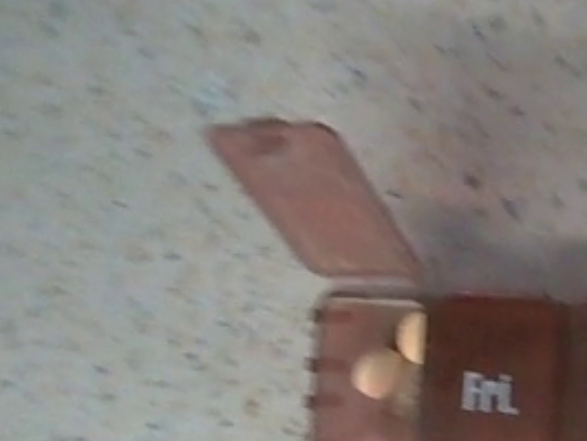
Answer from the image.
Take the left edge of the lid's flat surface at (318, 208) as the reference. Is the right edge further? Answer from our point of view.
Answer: No.
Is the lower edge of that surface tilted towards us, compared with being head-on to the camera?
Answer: No.
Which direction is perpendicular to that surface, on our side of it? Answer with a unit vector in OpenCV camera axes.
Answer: [-0.44, 0.75, -0.50]
